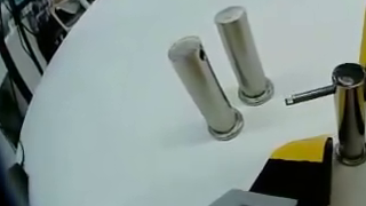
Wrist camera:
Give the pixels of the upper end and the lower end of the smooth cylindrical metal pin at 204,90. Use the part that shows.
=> 179,40 and 233,137
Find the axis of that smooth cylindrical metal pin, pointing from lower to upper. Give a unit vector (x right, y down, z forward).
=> x=-0.45, y=-0.64, z=-0.63
